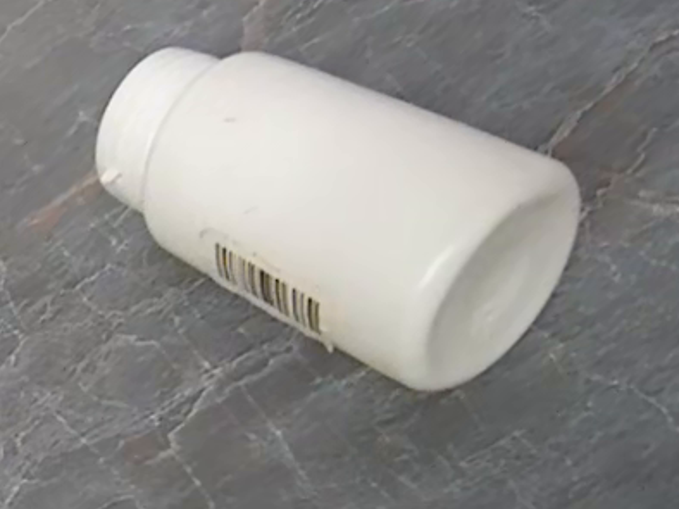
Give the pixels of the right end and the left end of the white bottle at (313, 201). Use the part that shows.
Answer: (539, 316) and (109, 98)
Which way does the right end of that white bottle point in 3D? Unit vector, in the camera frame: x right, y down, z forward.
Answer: (0.75, 0.44, -0.50)
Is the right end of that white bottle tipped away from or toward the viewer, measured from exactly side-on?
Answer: Toward
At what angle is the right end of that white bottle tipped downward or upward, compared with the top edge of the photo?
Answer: 27 deg down
